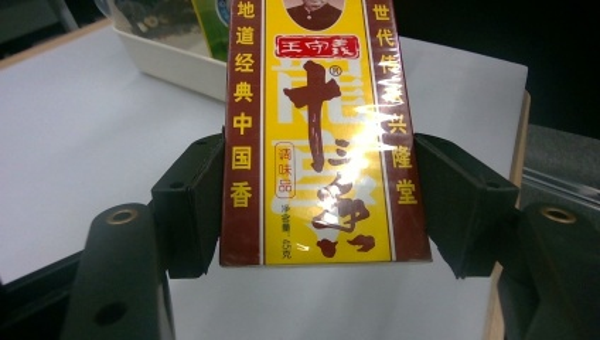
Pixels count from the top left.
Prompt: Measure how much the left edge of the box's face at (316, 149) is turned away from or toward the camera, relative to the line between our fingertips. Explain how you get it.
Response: Normal (right, down, forward): (0.07, -0.28, -0.96)
Line between the fingertips: (1.00, 0.00, 0.00)
Result: toward by 4°

